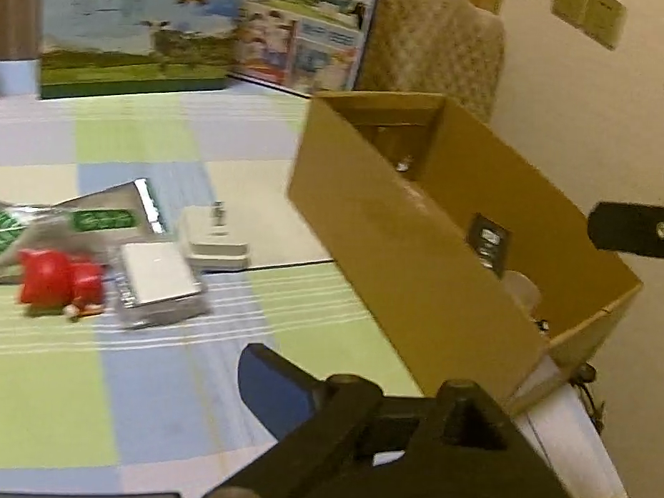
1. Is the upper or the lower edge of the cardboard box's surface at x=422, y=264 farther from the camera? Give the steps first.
Normal (right, down, forward): (-0.81, 0.16, -0.57)
Result: Lower
